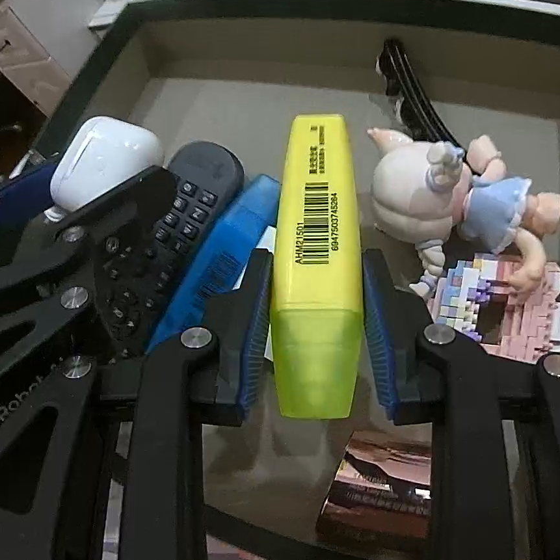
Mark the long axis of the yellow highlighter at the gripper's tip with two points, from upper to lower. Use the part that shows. column 318, row 114 and column 316, row 418
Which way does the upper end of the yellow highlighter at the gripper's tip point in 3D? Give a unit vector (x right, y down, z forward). x=0.05, y=-0.94, z=0.32
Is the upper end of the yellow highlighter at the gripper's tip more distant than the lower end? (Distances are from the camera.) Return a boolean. True
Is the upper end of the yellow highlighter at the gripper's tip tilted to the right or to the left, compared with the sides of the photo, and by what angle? 0 degrees.
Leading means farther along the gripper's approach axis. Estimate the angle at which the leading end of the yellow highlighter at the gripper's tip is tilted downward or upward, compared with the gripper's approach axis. Upward by 39 degrees.
